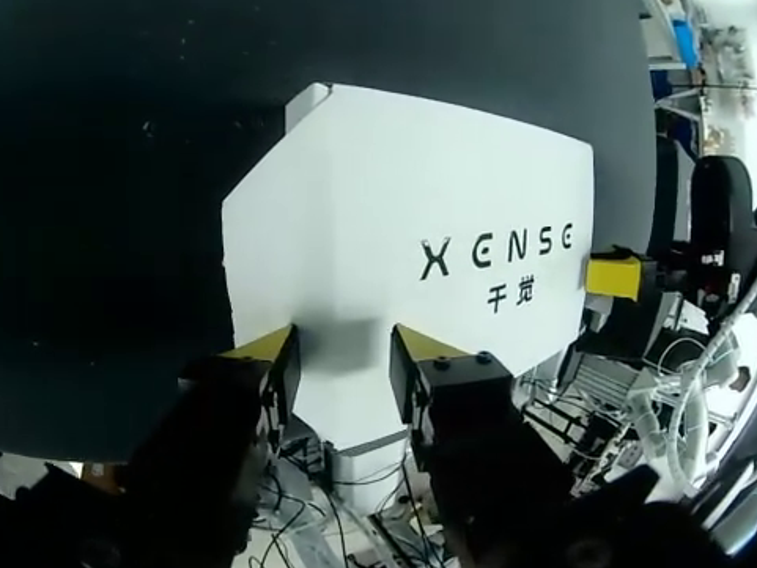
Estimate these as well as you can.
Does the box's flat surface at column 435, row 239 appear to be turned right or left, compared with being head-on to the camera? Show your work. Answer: Normal (right, down, forward): [0.51, 0.24, -0.82]
Result: Right.
